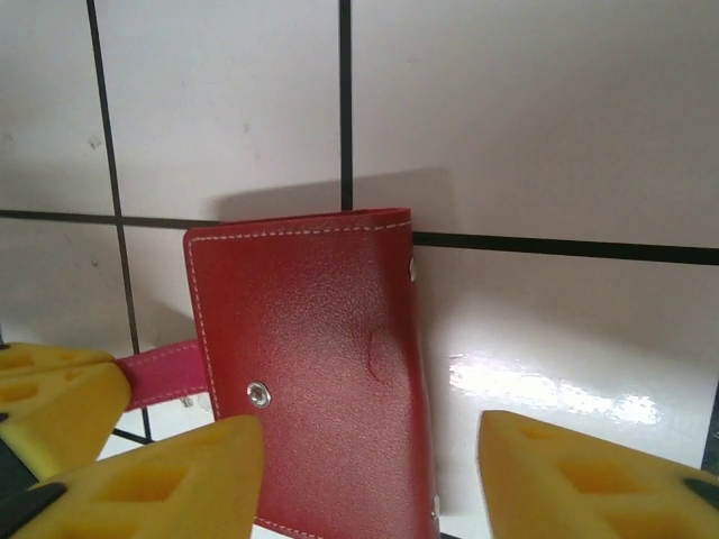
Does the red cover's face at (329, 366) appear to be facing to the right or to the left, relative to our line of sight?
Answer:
Left
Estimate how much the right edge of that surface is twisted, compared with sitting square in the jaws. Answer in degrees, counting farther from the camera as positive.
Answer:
-23
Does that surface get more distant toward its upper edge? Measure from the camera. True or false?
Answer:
False
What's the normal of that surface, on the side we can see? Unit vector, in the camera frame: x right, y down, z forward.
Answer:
x=-0.40, y=0.21, z=-0.89
